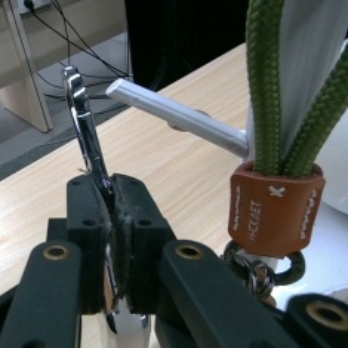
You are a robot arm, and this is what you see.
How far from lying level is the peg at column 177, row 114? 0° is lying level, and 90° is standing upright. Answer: 29 degrees
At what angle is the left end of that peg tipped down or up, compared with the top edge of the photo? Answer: Up by 24 degrees
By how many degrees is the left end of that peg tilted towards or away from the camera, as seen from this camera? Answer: Towards the camera by 8 degrees
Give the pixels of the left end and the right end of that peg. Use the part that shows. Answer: column 109, row 83 and column 251, row 148
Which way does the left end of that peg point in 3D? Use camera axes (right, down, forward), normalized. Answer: (-0.88, -0.43, -0.19)
